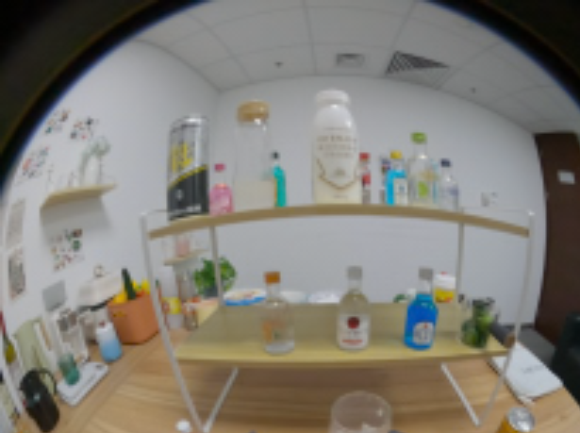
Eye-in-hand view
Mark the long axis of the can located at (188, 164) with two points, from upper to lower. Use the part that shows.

(193, 114) and (188, 216)

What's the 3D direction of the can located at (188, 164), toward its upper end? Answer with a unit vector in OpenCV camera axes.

[-0.04, -1.00, 0.03]

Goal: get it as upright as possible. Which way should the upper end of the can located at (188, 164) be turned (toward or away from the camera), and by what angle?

0 degrees.

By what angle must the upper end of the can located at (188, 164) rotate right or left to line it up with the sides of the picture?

Turn it 3 degrees left.

